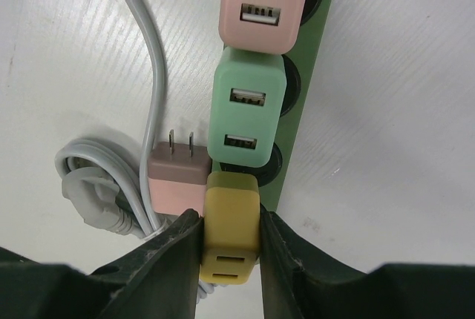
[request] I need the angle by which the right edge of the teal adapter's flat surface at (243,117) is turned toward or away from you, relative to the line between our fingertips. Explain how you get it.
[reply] Normal (right, down, forward): (-0.09, 0.48, -0.87)
Line between the fingertips: (1.00, 0.01, 0.01)
Result: Toward me by 5°
